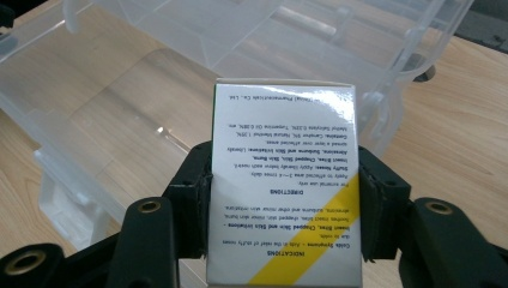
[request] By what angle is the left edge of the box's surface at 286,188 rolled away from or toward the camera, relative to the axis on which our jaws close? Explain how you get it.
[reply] Normal (right, down, forward): (-0.02, -0.21, -0.98)
Line between the fingertips: (1.00, 0.01, 0.01)
Result: Away by 1 deg.
